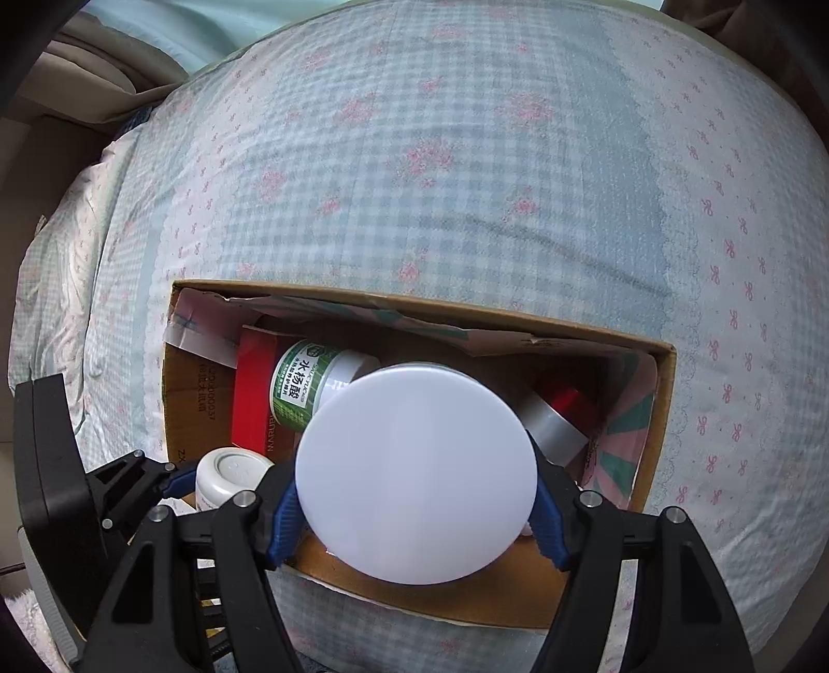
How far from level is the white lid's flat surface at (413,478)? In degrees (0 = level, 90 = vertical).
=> 14 degrees
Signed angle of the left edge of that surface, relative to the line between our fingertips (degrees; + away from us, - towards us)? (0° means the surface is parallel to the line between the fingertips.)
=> 3
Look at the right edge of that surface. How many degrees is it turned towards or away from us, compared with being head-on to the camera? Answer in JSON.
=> {"direction": "towards", "degrees": 3}
